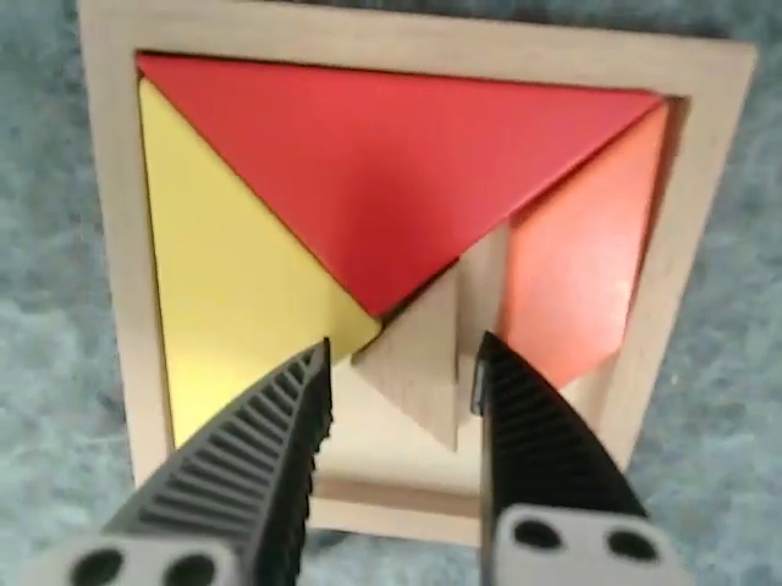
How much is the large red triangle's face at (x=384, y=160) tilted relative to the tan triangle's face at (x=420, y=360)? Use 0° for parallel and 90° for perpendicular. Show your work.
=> Normal (right, down, forward): (-0.05, 0.43, -0.90)
Other normal: (-0.30, 0.30, -0.90)
Result: 16°.
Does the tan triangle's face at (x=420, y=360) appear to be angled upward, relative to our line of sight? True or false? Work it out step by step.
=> Normal (right, down, forward): (-0.30, 0.30, -0.90)
Result: False.
